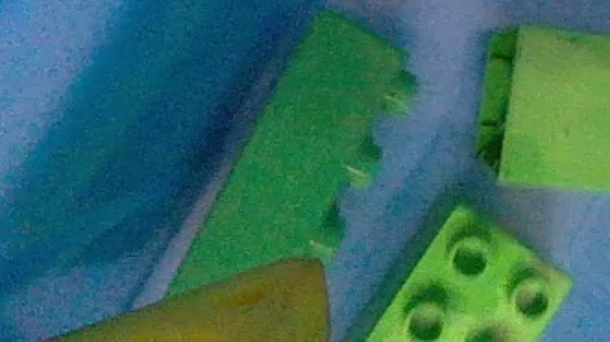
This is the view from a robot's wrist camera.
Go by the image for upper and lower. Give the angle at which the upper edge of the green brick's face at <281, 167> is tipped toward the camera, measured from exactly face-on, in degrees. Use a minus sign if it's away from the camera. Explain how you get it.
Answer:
Normal (right, down, forward): [0.00, 0.18, -0.98]
Result: 10
